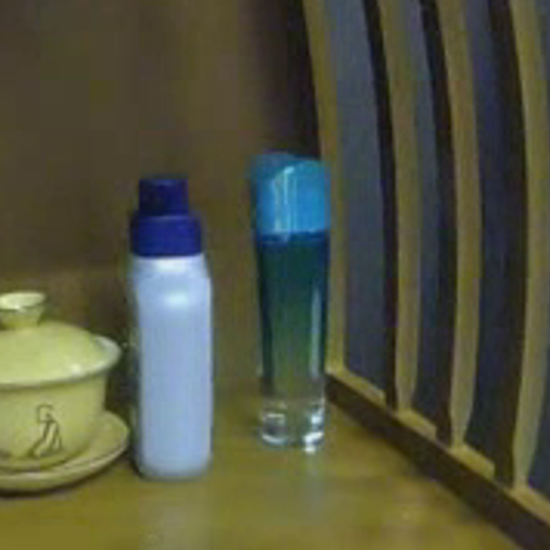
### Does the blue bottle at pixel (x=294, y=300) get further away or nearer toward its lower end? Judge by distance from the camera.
Further away.

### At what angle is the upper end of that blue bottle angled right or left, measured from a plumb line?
Right by 1°.

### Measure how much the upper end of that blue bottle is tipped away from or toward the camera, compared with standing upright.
Toward by 2°.

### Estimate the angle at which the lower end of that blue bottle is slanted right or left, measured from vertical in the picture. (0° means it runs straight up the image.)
0°.

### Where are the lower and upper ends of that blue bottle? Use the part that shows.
(x=288, y=448) and (x=289, y=152)

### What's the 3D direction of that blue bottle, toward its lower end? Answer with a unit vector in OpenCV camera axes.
(0.00, 0.97, 0.22)

